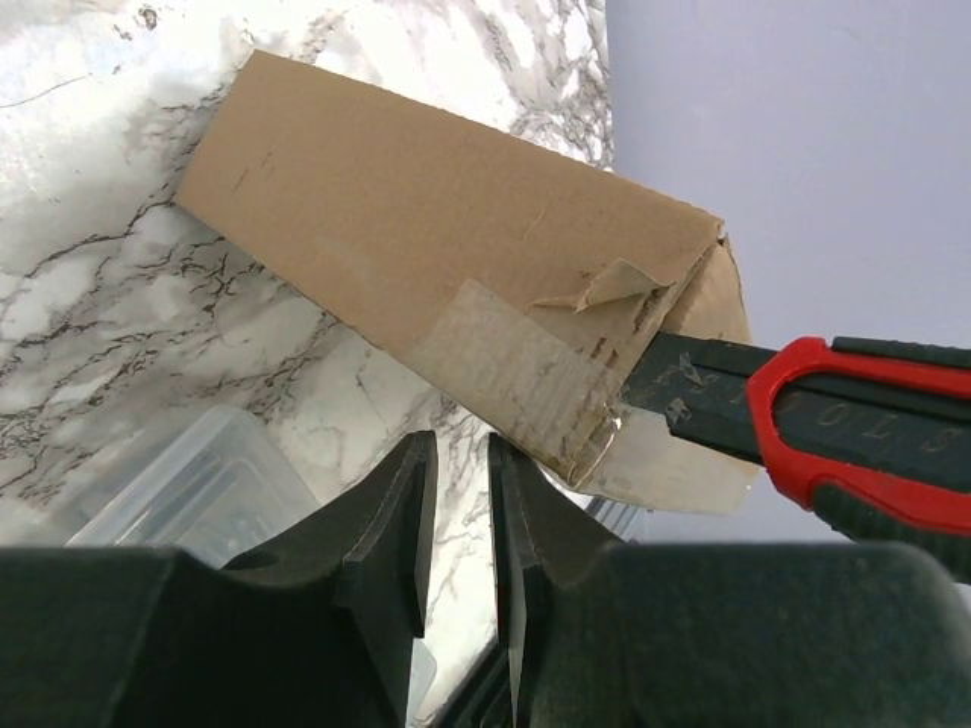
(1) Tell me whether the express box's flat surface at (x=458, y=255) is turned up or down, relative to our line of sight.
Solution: Up.
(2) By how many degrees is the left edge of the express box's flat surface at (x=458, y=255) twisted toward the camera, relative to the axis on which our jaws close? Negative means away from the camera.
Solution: -29
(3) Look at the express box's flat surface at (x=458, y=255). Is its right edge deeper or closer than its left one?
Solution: Closer.
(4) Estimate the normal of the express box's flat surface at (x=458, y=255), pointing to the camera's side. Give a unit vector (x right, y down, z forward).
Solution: [-0.50, -0.23, -0.83]
